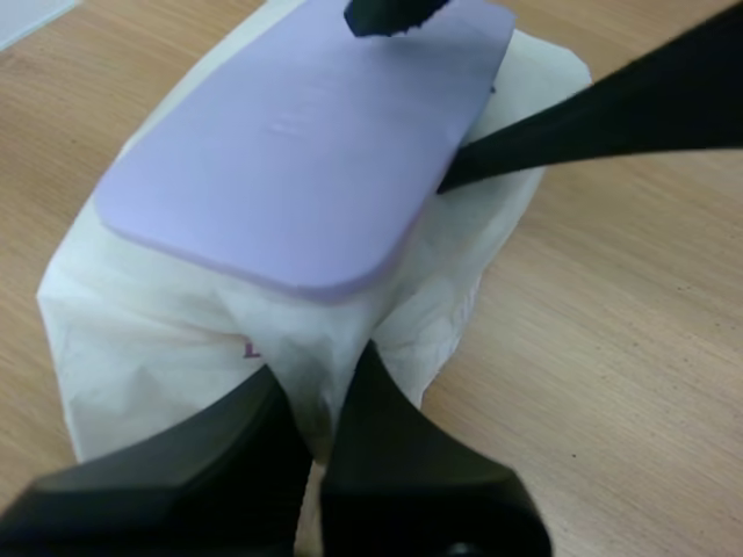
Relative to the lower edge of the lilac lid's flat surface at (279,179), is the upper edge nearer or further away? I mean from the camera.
further away
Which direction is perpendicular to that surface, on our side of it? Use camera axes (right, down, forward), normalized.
(0.02, -0.47, -0.88)
